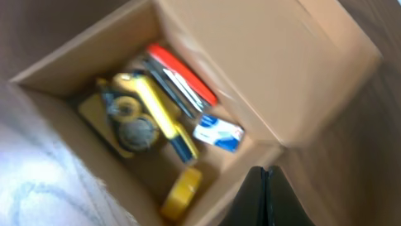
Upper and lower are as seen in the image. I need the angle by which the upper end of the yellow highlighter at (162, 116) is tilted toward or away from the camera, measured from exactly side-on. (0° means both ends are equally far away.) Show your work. Ends: upper (130, 69); lower (193, 160)
Axis, lower to upper (right, down, forward): x=-0.56, y=-0.83, z=0.00
Result: Away from the camera by 4 degrees
